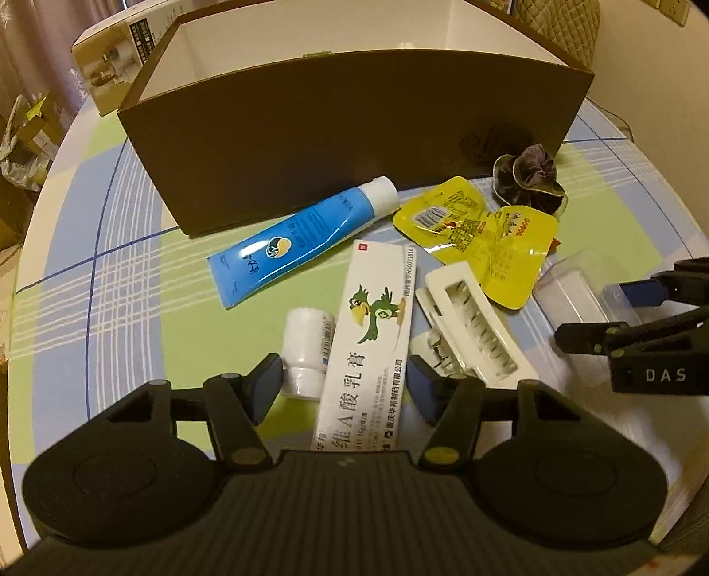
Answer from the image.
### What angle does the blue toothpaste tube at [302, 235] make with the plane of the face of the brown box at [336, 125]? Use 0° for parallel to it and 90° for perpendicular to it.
11 degrees.

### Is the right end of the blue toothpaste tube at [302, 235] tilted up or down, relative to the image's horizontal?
Up.

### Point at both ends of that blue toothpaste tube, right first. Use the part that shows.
[394, 187] and [212, 286]

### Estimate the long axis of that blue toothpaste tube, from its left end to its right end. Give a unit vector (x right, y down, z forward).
(0.88, -0.48, 0.03)

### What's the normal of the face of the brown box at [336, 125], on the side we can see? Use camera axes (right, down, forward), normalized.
(0.27, 0.86, -0.44)

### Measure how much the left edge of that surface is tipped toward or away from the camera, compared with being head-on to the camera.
Toward the camera by 16 degrees.

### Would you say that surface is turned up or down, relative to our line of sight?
Down.

